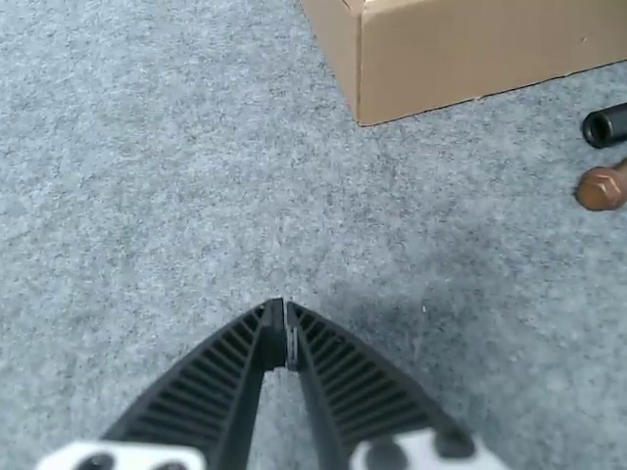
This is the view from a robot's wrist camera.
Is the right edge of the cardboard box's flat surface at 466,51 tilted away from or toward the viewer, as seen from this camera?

away

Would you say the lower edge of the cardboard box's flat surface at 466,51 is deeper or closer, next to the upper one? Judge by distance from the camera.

deeper

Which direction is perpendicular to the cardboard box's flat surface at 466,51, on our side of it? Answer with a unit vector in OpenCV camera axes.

[0.27, 0.83, -0.49]

